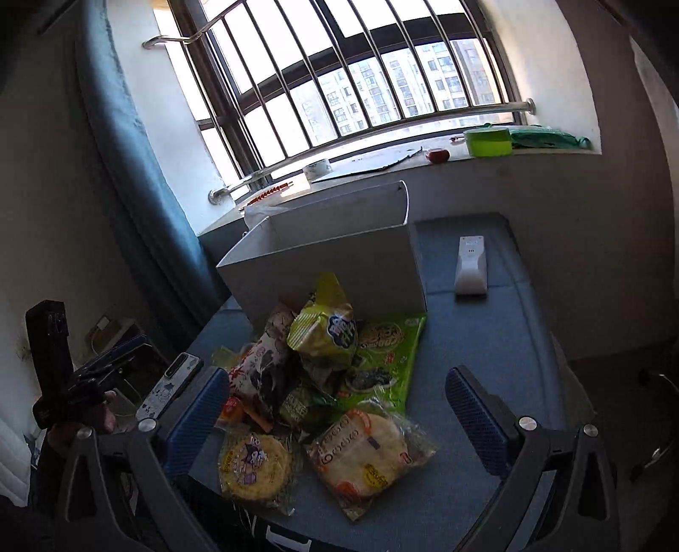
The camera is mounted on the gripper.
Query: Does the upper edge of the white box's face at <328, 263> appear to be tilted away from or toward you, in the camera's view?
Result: toward
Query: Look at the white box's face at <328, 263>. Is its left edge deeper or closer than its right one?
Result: deeper
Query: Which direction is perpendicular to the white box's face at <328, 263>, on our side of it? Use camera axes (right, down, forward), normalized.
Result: (-0.25, 0.58, -0.77)
